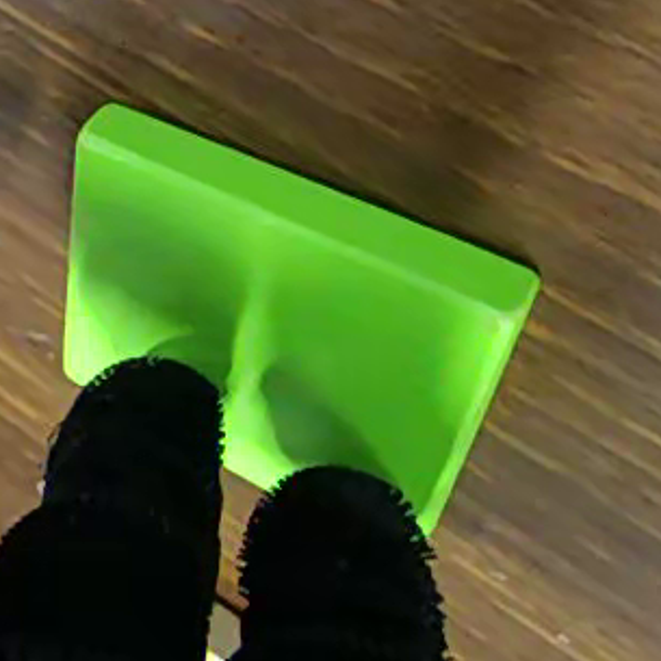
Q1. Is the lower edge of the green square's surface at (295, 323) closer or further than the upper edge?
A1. Further

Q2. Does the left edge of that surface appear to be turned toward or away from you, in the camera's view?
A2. Away

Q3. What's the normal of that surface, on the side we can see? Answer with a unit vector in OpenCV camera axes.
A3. [-0.40, 0.64, -0.65]

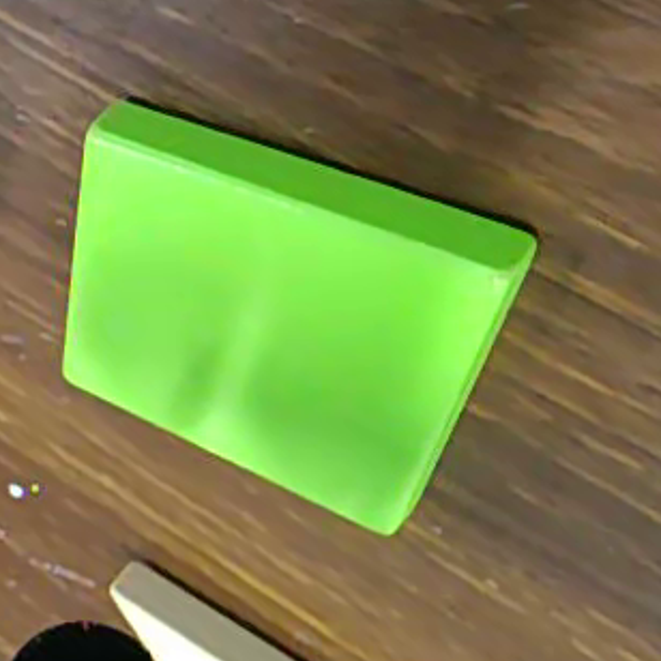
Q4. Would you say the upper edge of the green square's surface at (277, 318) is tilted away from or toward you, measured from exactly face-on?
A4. Toward

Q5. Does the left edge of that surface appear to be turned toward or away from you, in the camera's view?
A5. Away

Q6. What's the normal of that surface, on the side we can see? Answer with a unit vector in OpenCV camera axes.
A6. [-0.41, 0.59, -0.70]

